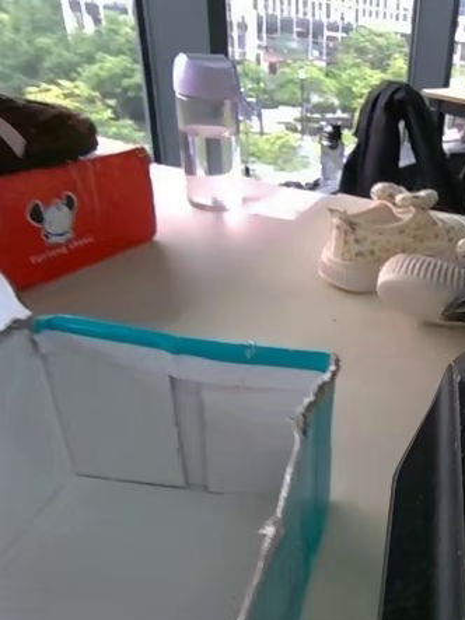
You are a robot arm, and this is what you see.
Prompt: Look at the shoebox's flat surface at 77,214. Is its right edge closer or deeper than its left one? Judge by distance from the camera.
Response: Deeper.

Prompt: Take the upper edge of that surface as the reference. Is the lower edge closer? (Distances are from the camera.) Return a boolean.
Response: False

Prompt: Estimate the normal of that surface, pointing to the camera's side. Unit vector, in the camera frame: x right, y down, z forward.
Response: x=0.81, y=0.25, z=-0.53

